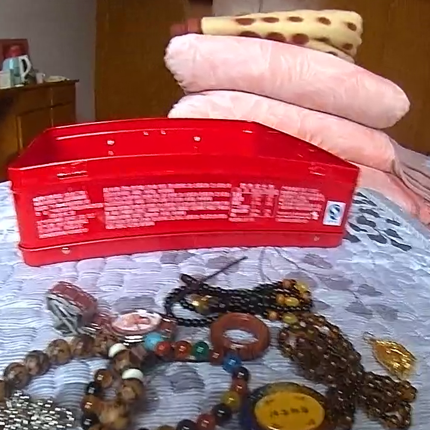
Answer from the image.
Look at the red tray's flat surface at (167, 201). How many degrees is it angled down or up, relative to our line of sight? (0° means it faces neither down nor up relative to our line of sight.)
Down by 19 degrees.
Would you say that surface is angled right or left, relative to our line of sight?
Right.
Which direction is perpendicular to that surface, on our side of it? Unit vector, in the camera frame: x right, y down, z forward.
x=0.28, y=0.35, z=-0.89
